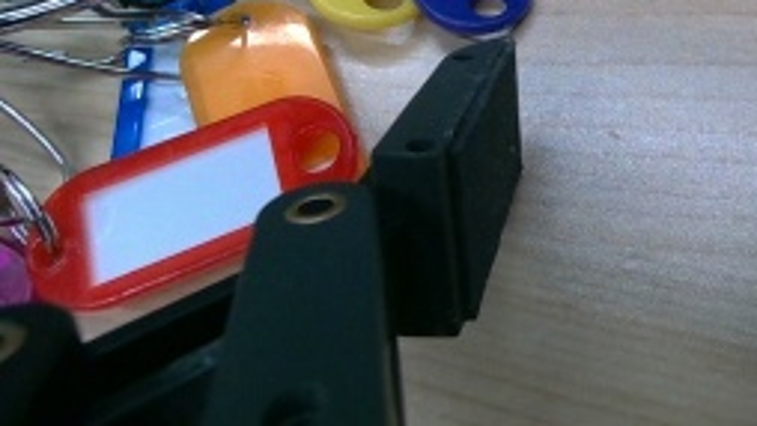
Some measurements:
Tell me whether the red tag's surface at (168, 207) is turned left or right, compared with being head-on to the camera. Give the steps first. Normal (right, down, forward): [-0.31, -0.16, -0.94]
Result: Left
